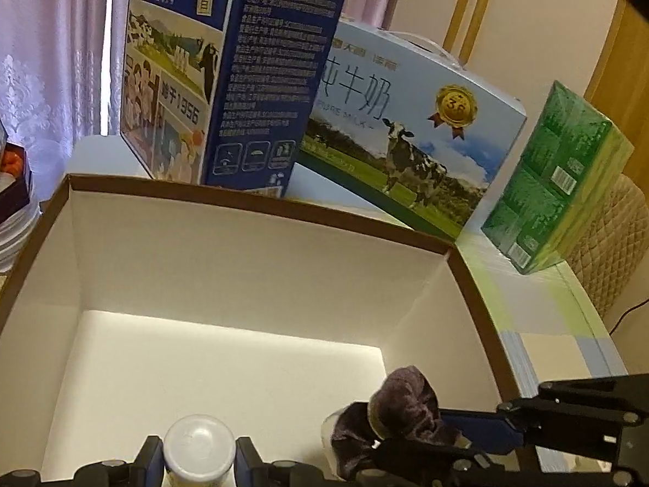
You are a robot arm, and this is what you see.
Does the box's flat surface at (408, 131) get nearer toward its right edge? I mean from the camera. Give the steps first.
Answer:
Normal (right, down, forward): (-0.39, 0.44, -0.81)
Result: Yes.
